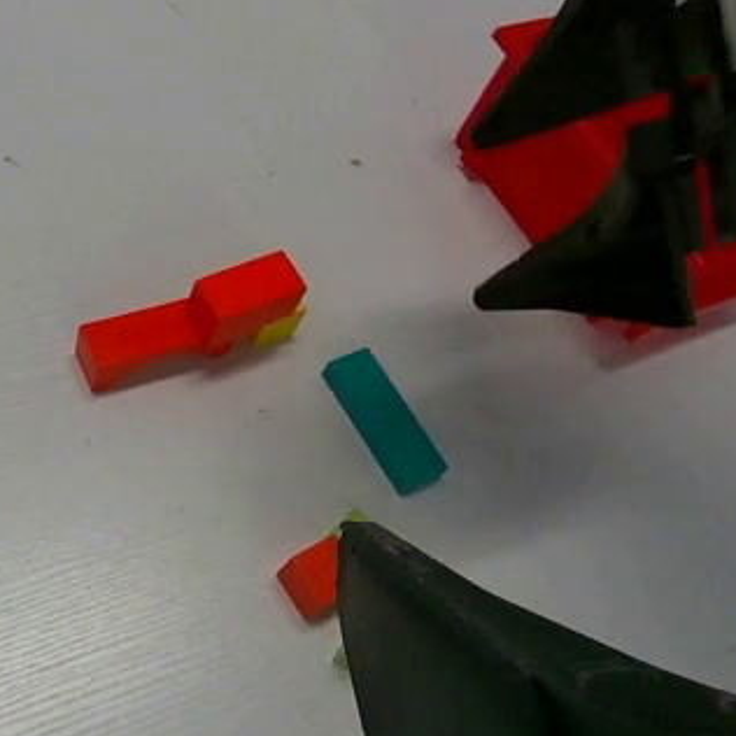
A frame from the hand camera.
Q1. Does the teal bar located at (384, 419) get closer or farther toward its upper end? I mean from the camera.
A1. Farther

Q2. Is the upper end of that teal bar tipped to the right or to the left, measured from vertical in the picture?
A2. To the left

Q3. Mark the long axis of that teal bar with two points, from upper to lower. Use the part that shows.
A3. (342, 354) and (427, 486)

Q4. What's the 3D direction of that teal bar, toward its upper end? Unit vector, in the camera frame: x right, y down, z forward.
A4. (-0.52, -0.82, 0.23)

